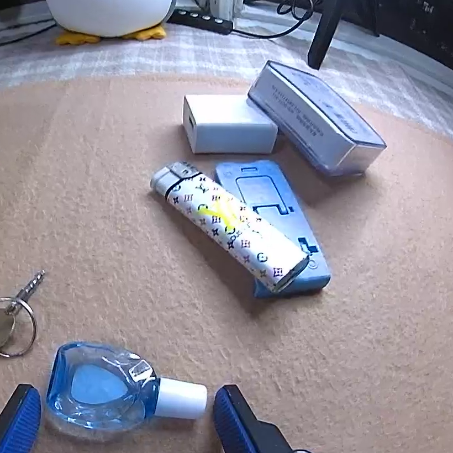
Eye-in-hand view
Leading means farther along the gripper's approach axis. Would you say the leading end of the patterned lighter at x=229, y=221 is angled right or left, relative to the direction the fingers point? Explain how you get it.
Ends: left x=159, y=167; right x=295, y=279
Axis, right to left (right, down, forward): x=-0.68, y=-0.57, z=0.46
Fingers: x=-0.29, y=-0.04, z=0.96
Result: left
